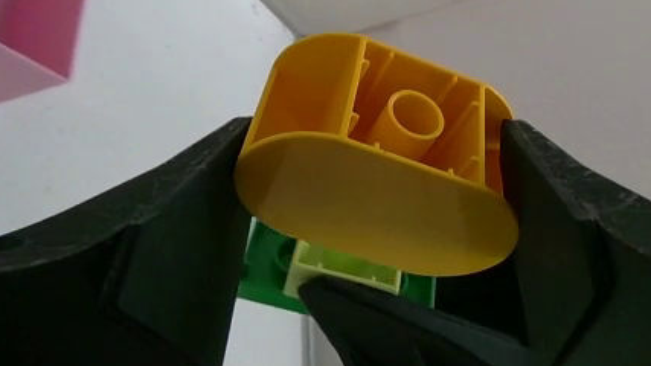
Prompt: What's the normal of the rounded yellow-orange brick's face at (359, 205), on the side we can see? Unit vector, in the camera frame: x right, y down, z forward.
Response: (-0.17, 0.75, -0.64)

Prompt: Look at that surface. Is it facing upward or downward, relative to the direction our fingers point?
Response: Upward

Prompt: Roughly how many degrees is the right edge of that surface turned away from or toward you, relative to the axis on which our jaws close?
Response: 5 degrees toward me

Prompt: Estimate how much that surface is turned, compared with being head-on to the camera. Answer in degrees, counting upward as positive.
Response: -51

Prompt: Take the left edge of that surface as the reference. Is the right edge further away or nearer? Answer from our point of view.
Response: Nearer

